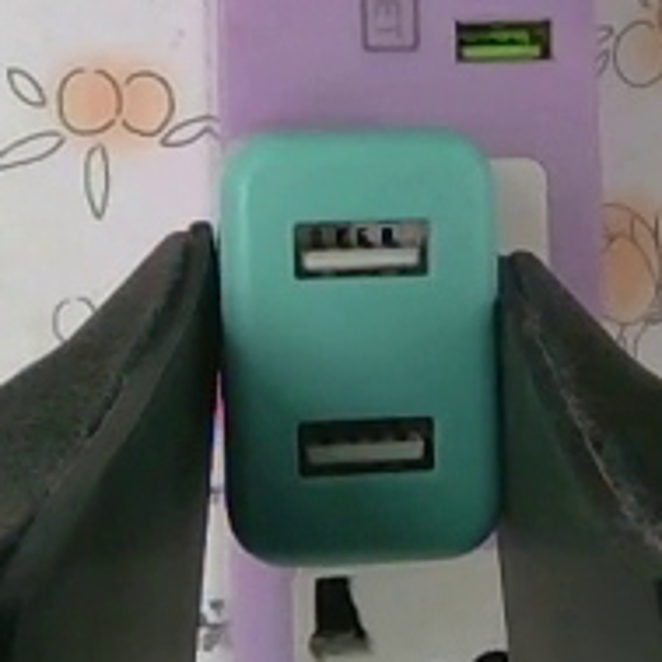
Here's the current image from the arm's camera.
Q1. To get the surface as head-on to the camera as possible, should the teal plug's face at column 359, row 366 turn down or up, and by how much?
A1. Turn it 5° up.

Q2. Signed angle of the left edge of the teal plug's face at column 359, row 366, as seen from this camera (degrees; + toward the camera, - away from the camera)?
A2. 5

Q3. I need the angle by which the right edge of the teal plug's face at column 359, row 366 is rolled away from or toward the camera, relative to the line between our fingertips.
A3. 6° away from the camera.

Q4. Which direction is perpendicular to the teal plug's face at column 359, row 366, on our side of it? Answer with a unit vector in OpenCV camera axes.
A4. (0.07, 0.07, -1.00)

